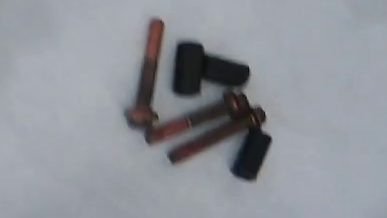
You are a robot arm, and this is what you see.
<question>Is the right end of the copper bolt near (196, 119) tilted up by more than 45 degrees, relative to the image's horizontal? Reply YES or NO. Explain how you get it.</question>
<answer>Ends: right (247, 99); left (145, 139)
Result: NO</answer>
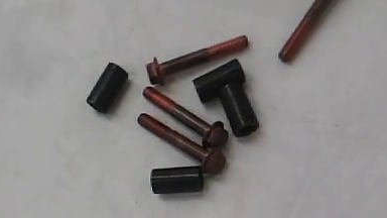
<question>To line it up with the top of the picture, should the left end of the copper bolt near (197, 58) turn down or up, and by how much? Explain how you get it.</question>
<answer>Ends: left (148, 75); right (247, 40)
Result: turn it 19 degrees up</answer>
